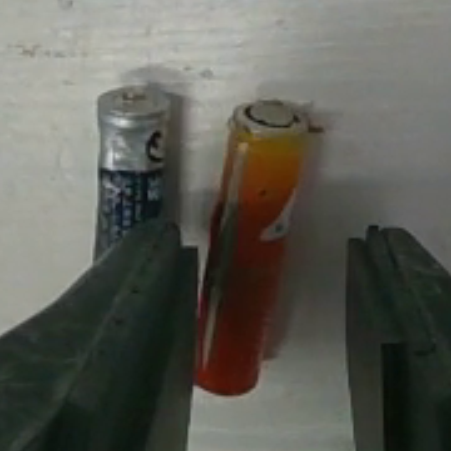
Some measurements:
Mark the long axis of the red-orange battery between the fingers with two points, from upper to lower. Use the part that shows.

column 268, row 99 and column 225, row 395

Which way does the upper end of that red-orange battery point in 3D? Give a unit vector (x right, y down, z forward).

[0.12, -0.89, -0.45]

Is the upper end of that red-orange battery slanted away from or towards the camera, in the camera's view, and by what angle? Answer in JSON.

{"direction": "towards", "degrees": 28}

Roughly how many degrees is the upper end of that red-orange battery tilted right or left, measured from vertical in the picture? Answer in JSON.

{"direction": "right", "degrees": 8}

